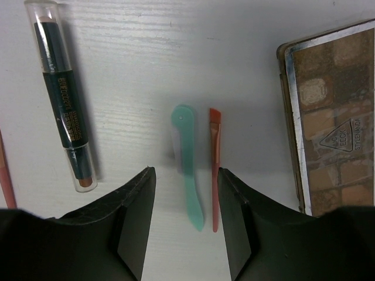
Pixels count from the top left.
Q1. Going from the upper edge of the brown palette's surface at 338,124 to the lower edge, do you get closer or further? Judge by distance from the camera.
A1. further

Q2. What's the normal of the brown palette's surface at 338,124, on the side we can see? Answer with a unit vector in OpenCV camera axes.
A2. [-0.04, 0.41, -0.91]

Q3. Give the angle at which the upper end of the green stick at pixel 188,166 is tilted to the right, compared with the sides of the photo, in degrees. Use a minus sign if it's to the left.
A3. -7

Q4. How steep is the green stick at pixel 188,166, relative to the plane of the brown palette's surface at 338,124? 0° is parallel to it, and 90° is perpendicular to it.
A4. 0 degrees

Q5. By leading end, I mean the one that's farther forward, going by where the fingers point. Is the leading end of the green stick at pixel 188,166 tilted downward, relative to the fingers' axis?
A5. no

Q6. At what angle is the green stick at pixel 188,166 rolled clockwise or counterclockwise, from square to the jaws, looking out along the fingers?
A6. 6 degrees CCW

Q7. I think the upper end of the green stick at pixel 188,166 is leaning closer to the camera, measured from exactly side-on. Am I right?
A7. yes

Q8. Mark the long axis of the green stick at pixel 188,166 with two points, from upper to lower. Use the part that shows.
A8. 181,104 and 196,231

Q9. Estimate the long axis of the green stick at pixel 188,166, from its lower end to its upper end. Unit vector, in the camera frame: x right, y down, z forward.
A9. [-0.11, -0.91, -0.40]

